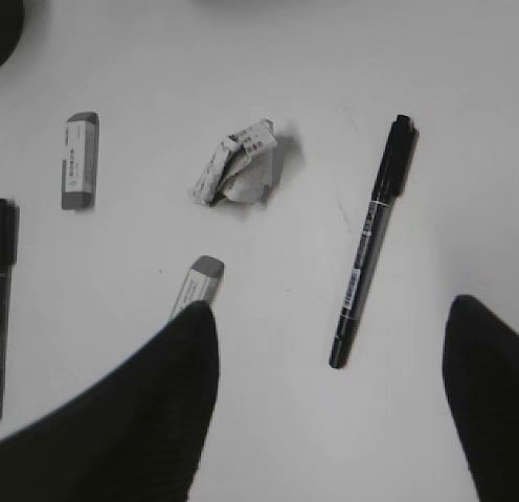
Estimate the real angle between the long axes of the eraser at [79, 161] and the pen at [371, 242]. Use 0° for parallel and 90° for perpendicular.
16°.

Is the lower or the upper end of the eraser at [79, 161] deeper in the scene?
Upper.

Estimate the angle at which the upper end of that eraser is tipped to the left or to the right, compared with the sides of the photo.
Right by 4°.

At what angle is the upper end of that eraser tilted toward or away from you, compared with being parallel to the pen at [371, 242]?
Away by 11°.

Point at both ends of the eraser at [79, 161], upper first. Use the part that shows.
[83, 110] and [76, 210]

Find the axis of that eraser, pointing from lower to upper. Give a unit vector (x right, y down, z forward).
x=0.02, y=-1.00, z=0.08

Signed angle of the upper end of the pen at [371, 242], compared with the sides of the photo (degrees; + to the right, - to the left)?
16

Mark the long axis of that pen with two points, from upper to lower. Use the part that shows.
[407, 116] and [334, 368]

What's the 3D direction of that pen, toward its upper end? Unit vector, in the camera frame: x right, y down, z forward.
x=0.28, y=-0.96, z=-0.04

